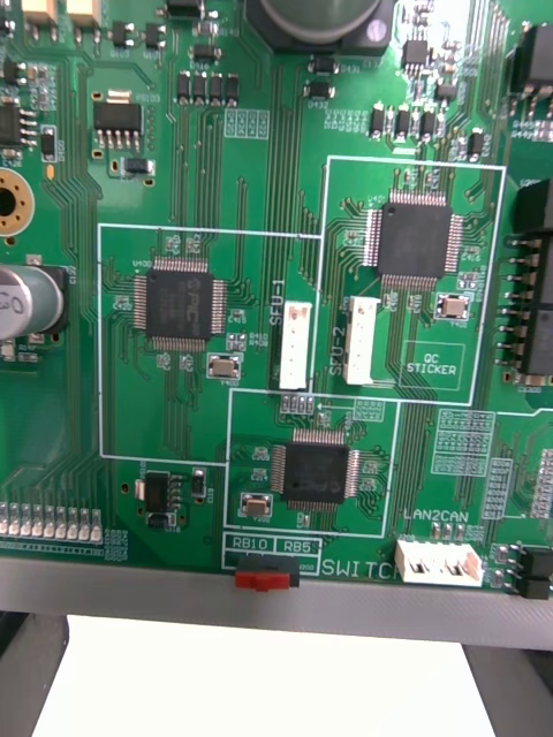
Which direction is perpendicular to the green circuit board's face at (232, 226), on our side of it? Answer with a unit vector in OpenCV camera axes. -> (-0.02, 0.19, -0.98)
